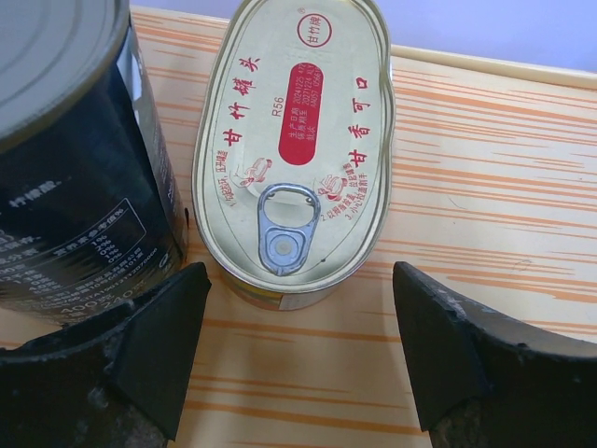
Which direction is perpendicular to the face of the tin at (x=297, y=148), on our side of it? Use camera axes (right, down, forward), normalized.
x=0.10, y=-0.39, z=-0.91

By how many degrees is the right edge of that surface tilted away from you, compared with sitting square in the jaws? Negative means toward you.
6

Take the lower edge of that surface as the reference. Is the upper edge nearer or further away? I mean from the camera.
Further away

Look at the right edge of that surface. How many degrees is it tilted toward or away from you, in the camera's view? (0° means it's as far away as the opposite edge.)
Away by 7°

